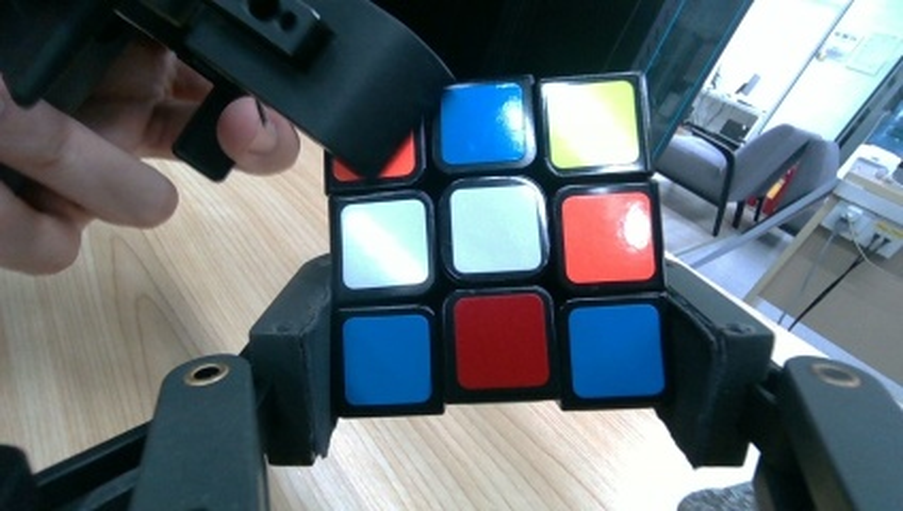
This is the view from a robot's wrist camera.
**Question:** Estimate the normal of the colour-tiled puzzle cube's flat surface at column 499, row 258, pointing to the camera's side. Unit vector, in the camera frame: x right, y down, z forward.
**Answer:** [-0.02, -0.02, -1.00]

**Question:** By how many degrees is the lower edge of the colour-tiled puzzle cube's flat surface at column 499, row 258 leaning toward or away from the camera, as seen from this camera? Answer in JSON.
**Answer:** {"direction": "toward", "degrees": 1}

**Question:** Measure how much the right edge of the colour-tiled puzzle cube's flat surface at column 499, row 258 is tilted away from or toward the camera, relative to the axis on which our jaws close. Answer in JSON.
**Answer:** {"direction": "toward", "degrees": 2}

